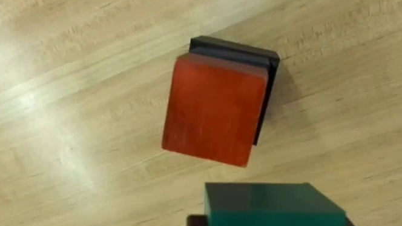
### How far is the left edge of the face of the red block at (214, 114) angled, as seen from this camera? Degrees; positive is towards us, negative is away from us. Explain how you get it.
Normal (right, down, forward): x=-0.14, y=0.18, z=-0.97
Result: -6

